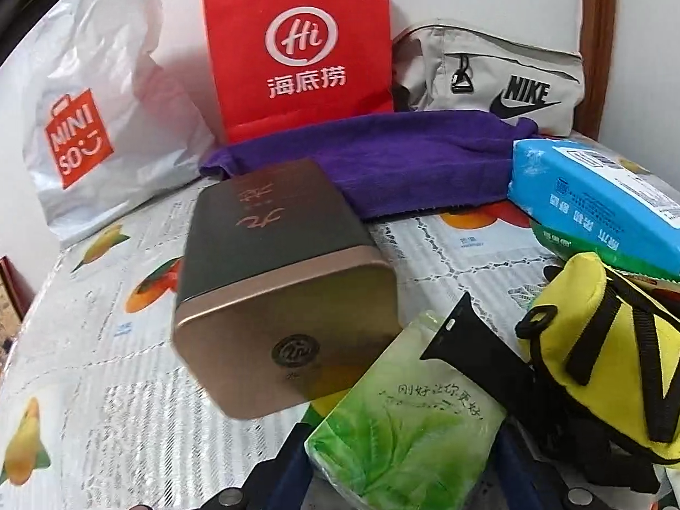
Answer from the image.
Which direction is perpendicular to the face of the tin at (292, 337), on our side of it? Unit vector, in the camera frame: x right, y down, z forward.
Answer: (0.27, 0.48, -0.84)
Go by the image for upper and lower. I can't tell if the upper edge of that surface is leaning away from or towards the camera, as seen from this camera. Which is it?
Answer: towards the camera
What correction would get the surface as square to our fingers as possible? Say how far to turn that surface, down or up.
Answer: turn it up by 31 degrees
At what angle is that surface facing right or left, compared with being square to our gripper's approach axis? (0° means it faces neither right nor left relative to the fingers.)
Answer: right by 27 degrees
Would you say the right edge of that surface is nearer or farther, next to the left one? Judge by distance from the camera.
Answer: farther
